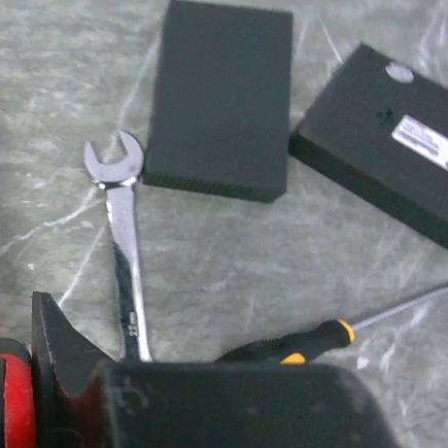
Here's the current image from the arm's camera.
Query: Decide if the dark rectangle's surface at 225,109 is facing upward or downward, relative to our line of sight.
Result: Up.
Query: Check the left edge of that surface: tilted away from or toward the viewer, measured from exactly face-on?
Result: Toward.
